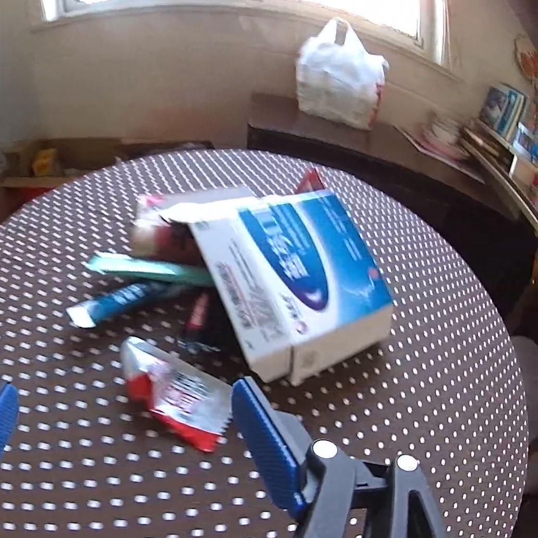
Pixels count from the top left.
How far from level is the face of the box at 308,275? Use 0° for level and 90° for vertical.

15°

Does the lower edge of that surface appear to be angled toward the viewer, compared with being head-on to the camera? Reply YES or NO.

YES

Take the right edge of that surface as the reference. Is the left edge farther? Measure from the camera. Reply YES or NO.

NO

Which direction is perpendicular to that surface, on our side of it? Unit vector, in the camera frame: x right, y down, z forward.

x=0.35, y=-0.51, z=-0.78

